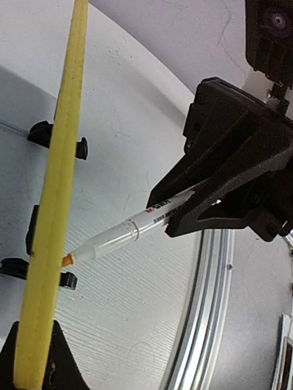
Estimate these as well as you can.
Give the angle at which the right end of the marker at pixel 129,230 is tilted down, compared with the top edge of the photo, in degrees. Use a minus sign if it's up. -28
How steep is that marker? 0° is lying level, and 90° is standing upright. 21°.
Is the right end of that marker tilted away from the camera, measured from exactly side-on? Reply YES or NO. YES
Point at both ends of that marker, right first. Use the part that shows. 194,192 and 61,264
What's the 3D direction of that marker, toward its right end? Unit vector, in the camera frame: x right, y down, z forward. [0.77, -0.39, 0.51]
